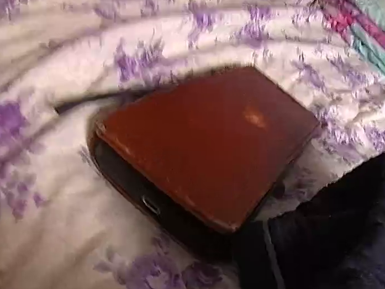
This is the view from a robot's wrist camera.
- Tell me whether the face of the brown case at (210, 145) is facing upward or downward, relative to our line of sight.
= Up.
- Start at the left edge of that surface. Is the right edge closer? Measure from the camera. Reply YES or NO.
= NO
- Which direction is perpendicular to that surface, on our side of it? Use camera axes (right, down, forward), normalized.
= [0.40, -0.71, -0.58]
